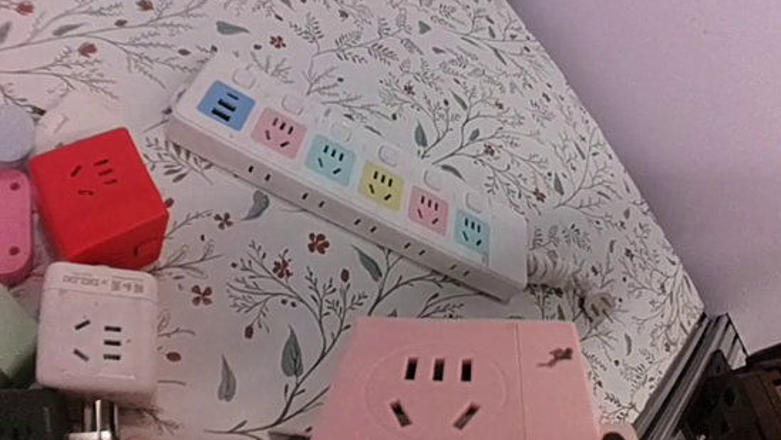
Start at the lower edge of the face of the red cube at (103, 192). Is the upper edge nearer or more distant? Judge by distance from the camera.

more distant

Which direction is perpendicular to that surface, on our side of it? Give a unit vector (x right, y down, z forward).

x=0.50, y=-0.48, z=-0.72

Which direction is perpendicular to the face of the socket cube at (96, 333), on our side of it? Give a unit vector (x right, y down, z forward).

x=0.50, y=-0.45, z=-0.74

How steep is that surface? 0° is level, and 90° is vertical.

2 deg

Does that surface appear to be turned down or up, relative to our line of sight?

up

